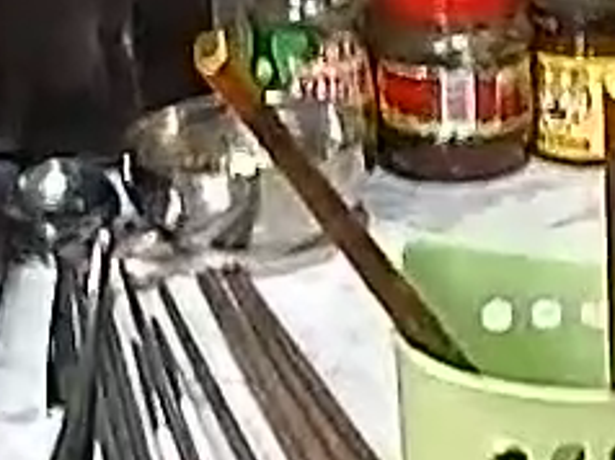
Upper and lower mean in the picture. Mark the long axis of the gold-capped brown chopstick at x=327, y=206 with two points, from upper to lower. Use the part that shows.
x=196, y=36 and x=459, y=375

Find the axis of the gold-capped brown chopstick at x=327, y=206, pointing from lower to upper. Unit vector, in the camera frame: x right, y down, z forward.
(-0.47, -0.58, -0.67)

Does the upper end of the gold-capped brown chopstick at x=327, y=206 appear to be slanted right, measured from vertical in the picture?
No

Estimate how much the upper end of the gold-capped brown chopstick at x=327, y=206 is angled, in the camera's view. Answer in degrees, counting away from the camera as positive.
-43

